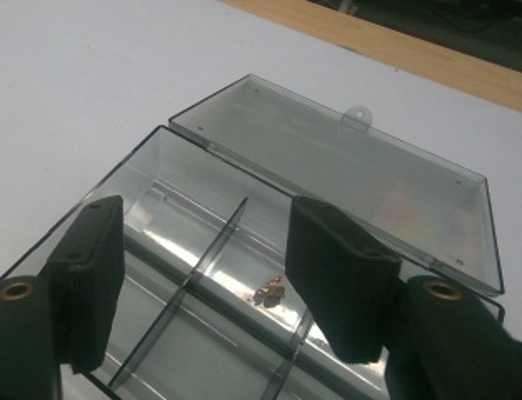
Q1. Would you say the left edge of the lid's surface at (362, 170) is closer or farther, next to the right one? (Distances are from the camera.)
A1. Closer

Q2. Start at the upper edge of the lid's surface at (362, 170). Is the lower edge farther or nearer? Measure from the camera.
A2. Nearer

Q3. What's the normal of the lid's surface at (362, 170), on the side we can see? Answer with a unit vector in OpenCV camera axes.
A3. (0.23, -0.55, -0.80)

